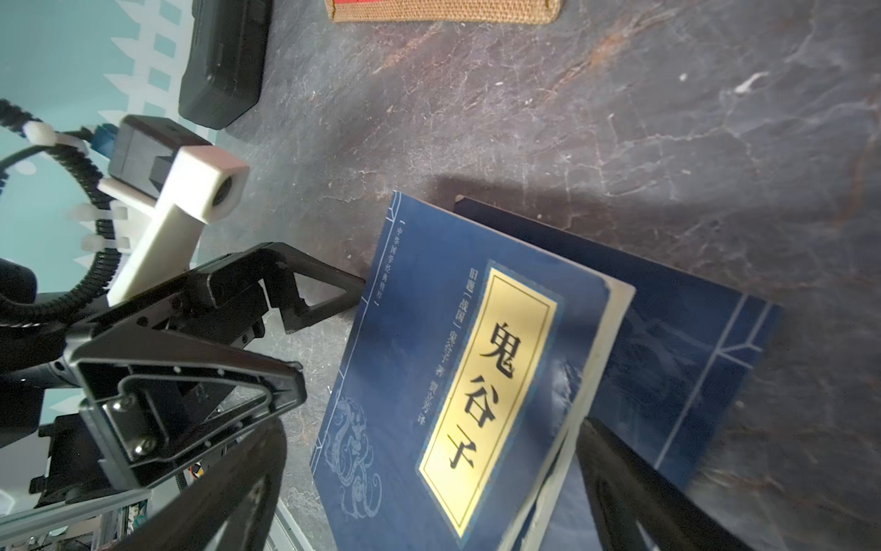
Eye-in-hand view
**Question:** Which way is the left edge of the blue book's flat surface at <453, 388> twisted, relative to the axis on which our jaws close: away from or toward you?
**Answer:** away from me

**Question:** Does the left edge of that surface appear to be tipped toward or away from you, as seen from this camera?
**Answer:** away from me

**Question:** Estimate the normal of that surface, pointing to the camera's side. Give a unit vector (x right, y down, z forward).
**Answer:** (-0.69, -0.09, -0.72)

